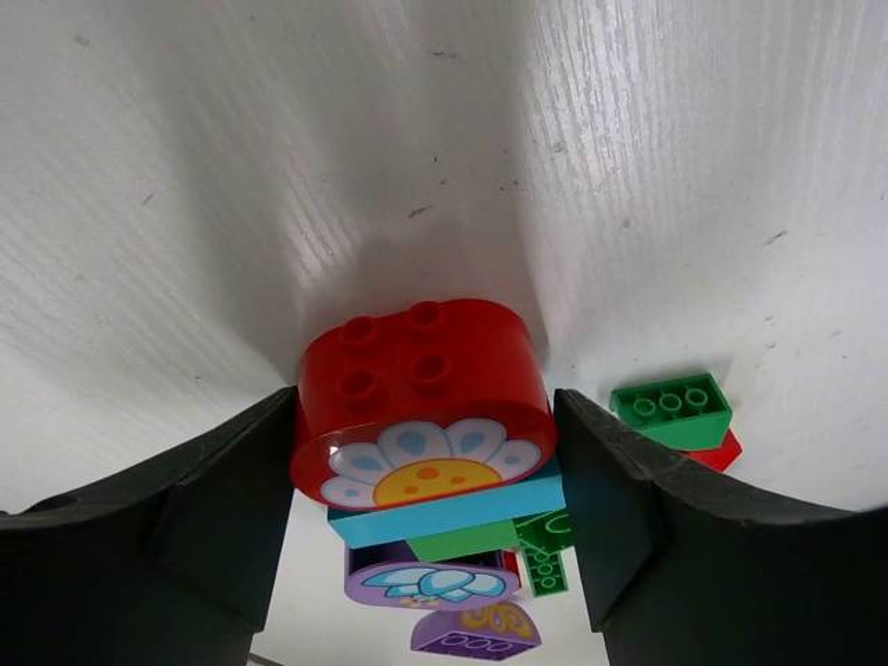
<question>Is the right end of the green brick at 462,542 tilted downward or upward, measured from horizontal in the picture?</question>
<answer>Up</answer>
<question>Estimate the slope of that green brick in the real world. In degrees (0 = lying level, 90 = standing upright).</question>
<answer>2°</answer>
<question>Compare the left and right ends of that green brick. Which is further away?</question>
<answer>Left</answer>
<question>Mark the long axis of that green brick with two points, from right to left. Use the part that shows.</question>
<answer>515,531 and 409,554</answer>
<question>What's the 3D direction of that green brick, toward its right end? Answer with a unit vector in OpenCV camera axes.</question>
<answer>(0.95, -0.27, -0.17)</answer>
